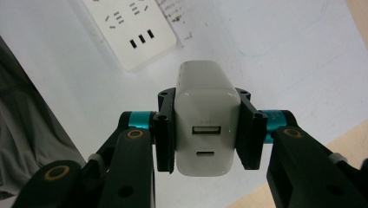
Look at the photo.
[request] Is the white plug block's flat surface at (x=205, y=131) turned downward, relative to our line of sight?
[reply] Yes.
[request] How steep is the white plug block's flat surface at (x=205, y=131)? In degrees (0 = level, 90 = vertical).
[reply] 19°.
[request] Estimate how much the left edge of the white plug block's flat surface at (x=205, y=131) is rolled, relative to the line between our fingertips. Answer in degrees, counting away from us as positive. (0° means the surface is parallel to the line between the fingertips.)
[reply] -1
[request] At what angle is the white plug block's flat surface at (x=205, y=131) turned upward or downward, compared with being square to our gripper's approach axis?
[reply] 4° downward.
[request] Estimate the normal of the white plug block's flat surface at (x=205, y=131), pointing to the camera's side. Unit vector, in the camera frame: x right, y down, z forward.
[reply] (0.02, 0.38, -0.93)
